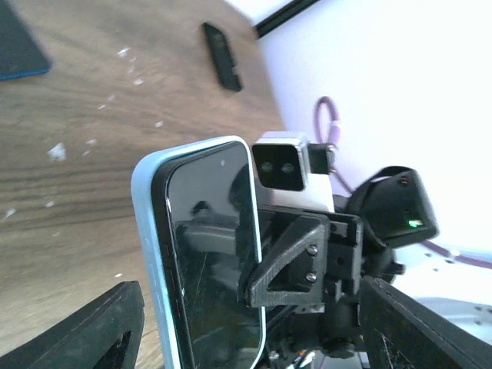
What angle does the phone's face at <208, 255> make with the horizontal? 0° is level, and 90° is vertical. 21°.
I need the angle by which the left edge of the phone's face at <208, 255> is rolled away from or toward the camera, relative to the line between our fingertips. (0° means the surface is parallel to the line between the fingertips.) Toward by 61°.
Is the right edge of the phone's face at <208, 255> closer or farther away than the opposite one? Farther away.
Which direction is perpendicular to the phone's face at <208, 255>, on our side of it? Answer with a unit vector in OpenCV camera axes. (0.87, 0.07, -0.50)
